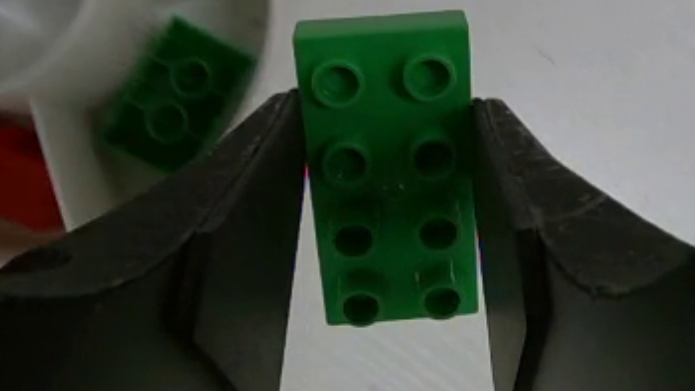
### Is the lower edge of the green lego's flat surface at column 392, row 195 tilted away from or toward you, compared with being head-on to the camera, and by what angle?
Away by 30 degrees.

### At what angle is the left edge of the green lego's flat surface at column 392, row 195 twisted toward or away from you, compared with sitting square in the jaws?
Toward by 4 degrees.

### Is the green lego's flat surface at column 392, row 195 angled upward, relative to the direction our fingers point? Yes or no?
Yes.

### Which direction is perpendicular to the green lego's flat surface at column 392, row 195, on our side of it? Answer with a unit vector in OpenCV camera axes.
(-0.01, 0.50, -0.87)

